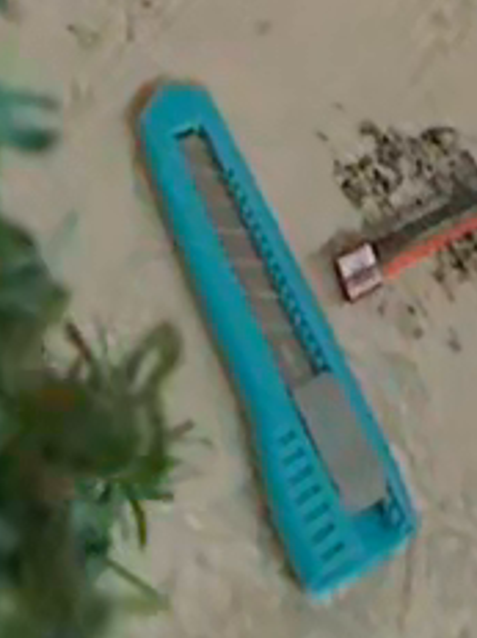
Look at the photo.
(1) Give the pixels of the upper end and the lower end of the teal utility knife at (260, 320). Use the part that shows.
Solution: (157, 85) and (370, 571)
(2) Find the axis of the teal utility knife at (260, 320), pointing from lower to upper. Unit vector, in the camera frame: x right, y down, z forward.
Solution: [-0.42, -0.80, 0.43]
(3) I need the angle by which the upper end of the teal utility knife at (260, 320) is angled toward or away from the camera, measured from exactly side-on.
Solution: 26° away
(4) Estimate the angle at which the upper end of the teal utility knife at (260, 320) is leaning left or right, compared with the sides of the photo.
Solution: 24° left
